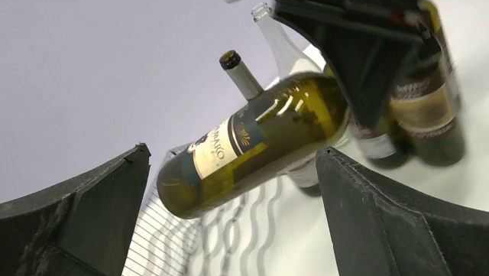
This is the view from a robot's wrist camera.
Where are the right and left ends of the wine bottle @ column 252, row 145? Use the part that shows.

column 340, row 88 and column 163, row 203

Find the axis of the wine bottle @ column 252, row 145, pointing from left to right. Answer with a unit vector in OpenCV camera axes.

(0.74, -0.50, -0.46)

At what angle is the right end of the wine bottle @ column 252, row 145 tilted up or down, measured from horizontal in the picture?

33 deg up.

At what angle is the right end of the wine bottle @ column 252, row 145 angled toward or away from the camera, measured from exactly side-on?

31 deg toward.

